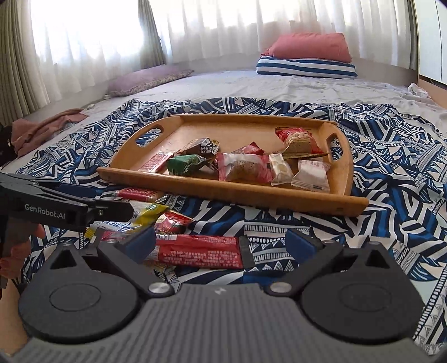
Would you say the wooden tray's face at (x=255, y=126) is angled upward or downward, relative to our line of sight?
Up.

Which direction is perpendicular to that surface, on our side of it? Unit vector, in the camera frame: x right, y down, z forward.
x=-0.10, y=-0.85, z=-0.52

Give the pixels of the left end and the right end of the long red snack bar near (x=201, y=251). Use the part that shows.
(x=147, y=247) and (x=254, y=252)

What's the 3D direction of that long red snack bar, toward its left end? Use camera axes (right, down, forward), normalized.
x=-1.00, y=-0.04, z=-0.07

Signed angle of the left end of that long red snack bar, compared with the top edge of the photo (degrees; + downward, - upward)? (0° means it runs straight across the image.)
-2

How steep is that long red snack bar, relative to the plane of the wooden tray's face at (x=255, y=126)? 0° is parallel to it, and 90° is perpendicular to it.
10°.

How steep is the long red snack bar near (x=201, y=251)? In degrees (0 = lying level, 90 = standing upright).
11°.

